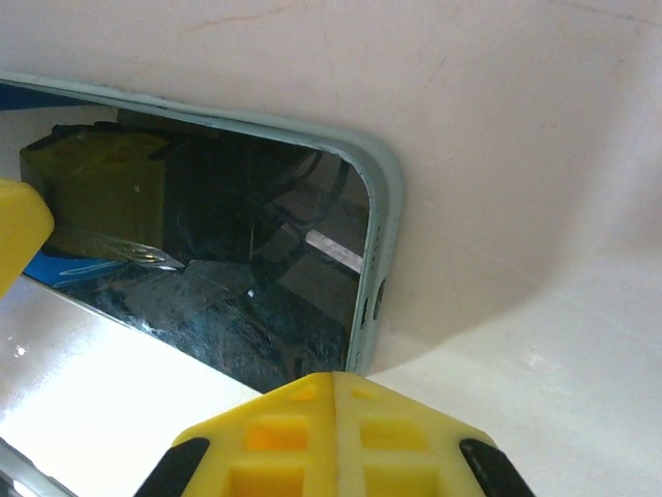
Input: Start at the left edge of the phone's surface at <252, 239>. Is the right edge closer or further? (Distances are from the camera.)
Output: closer
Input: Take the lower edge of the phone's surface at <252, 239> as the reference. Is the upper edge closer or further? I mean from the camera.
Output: closer
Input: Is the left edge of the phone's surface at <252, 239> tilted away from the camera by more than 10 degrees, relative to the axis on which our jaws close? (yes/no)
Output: yes
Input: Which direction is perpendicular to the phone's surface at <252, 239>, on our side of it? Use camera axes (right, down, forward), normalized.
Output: (-0.39, 0.31, -0.86)
